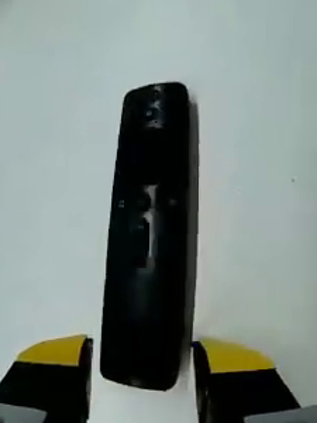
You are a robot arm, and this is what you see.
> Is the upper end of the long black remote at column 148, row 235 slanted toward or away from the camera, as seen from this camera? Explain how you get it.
Ends: upper column 158, row 81; lower column 137, row 388
Axis, lower to upper (right, down, forward): x=0.05, y=-0.97, z=0.24
Result: away
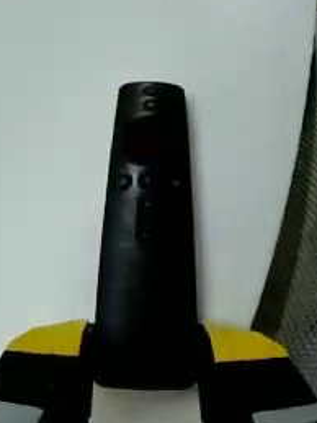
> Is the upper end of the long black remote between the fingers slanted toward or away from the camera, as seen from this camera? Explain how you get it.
Ends: upper column 153, row 82; lower column 139, row 389
Axis, lower to upper (right, down, forward): x=0.03, y=-0.91, z=0.41
Result: away
